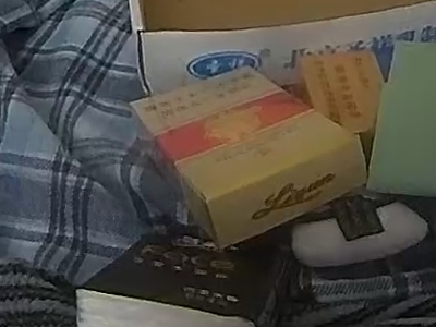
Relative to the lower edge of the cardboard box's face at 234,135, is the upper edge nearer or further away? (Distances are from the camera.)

further away

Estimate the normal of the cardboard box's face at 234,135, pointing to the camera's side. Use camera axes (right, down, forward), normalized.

[-0.18, -0.81, -0.56]

